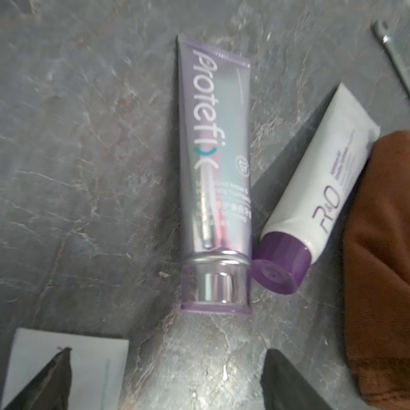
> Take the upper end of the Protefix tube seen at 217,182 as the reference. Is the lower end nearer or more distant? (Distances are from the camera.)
Nearer.
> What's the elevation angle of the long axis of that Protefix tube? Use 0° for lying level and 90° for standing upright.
3°.
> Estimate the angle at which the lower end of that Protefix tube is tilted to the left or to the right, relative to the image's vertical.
To the right by 3°.
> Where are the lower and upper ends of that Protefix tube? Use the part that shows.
223,314 and 210,30
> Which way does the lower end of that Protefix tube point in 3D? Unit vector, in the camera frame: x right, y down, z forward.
(0.04, 0.94, -0.33)
